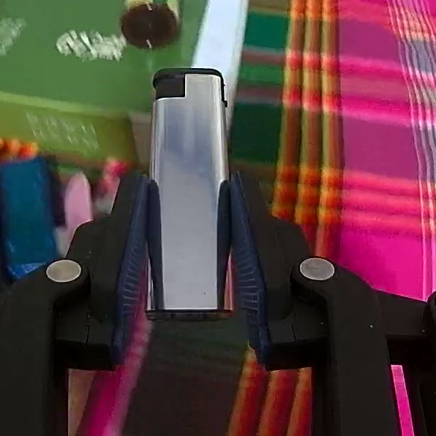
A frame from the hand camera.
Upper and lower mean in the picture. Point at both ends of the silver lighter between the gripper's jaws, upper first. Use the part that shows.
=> (192, 69) and (186, 316)
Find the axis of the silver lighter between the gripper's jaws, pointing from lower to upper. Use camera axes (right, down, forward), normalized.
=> [0.00, -0.97, 0.23]
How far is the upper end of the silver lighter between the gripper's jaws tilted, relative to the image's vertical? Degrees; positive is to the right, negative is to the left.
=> 1
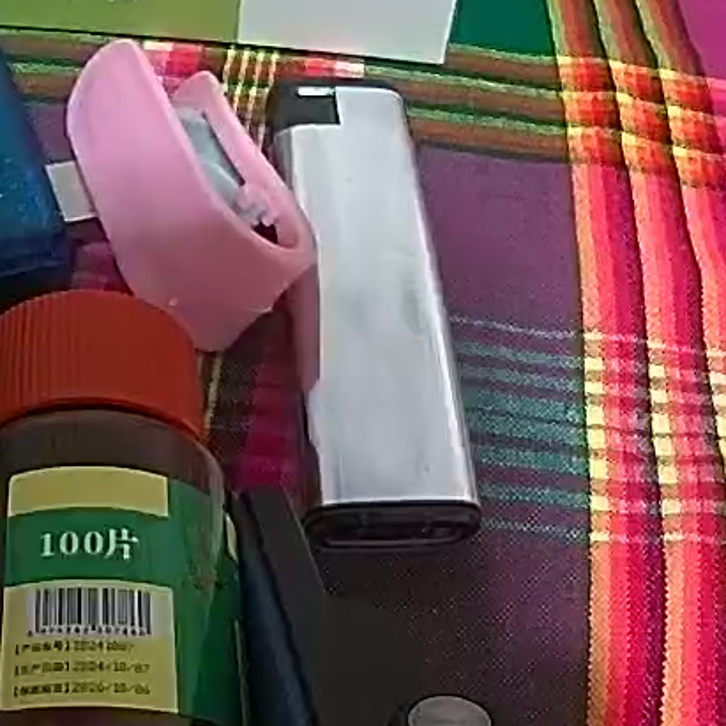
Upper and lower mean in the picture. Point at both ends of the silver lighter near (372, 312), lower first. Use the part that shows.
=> (393, 550) and (341, 74)
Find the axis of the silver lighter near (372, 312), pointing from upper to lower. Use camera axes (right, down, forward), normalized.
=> [0.08, 0.82, -0.56]
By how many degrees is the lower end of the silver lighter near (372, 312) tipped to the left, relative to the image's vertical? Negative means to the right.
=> -6
